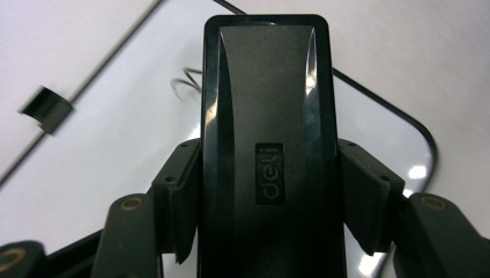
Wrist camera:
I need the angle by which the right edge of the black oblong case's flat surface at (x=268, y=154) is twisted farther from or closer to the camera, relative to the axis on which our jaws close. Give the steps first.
Normal (right, down, forward): (-0.01, -0.16, -0.99)
Line between the fingertips: (1.00, 0.00, 0.00)
Result: 1° closer to the camera

